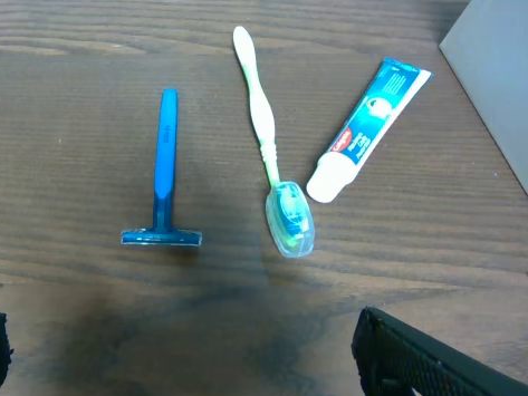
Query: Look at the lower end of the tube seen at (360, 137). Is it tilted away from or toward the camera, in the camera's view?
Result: toward
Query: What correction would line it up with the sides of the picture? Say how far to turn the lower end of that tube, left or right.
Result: turn it right by 35°
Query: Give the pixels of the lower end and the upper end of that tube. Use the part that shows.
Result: (315, 200) and (411, 63)
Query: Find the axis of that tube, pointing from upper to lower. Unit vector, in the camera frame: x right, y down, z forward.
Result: (-0.51, 0.66, -0.55)
